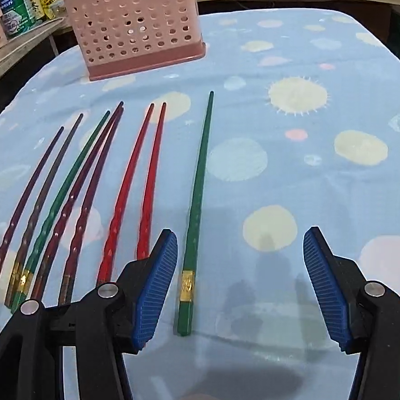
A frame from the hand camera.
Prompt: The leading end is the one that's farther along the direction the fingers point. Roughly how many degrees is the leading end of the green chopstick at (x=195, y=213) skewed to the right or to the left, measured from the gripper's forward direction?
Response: 0°

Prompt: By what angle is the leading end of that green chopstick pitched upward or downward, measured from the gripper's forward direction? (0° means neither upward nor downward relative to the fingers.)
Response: 31° up

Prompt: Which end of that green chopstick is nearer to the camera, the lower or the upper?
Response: lower

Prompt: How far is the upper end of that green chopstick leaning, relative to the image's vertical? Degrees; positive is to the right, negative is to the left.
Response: 7

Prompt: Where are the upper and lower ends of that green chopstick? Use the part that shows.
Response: (x=212, y=91) and (x=184, y=336)

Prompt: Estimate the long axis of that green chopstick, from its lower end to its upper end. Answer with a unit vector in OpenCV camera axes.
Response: (0.09, -0.80, 0.59)

